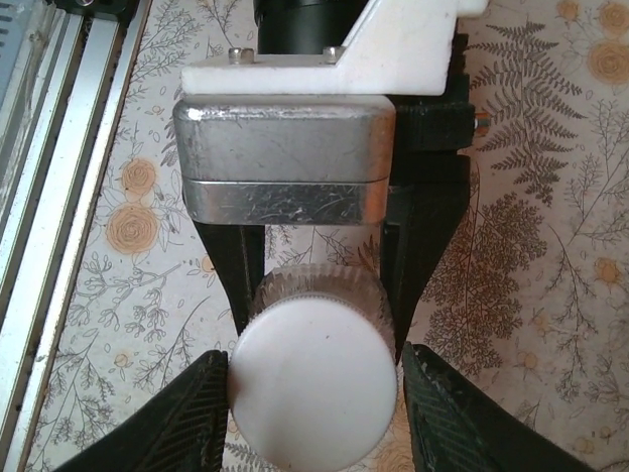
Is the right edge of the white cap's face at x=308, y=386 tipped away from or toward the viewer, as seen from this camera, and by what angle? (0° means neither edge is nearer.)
1 degree toward the viewer
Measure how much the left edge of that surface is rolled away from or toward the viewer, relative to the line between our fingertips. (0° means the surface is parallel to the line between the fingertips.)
1 degree away from the viewer
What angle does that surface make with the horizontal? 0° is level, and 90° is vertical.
8 degrees
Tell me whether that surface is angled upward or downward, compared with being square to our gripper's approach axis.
upward
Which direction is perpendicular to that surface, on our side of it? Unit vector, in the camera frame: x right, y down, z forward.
x=-0.01, y=0.00, z=-1.00
